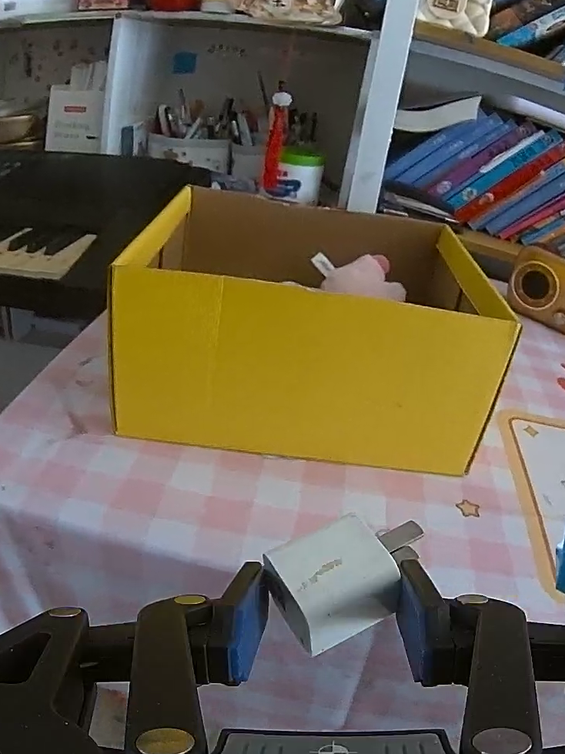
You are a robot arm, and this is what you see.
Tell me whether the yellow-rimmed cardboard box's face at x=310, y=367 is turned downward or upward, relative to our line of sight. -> Down
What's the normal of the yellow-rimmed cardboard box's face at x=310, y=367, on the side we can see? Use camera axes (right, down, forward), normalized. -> x=-0.04, y=0.51, z=-0.86
